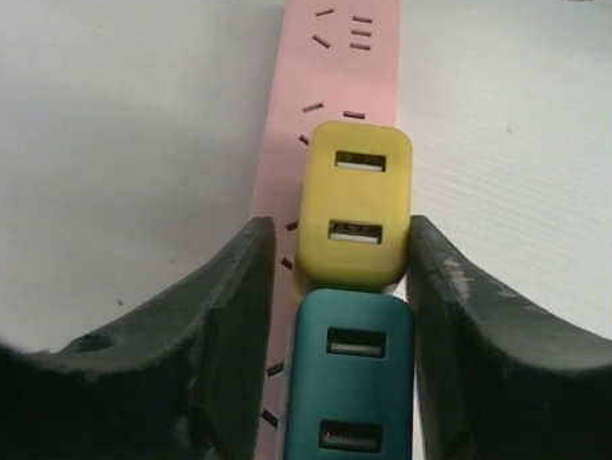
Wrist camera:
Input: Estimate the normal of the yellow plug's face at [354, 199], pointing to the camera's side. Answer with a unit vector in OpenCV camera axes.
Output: [0.02, -0.31, -0.95]
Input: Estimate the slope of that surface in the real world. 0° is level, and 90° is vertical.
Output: 6°.
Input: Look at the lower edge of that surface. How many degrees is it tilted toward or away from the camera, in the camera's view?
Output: 21° toward.
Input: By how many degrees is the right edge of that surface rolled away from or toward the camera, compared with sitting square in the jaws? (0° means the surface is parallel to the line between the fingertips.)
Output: 5° away.
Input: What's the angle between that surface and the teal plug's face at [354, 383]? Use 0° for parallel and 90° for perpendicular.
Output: 2°.
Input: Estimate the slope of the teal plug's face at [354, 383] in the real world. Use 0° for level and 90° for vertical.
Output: 6°.
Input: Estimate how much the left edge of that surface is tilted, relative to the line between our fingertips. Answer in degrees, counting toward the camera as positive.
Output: 5
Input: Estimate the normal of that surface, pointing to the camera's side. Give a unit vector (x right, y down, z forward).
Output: [0.03, -0.28, -0.96]
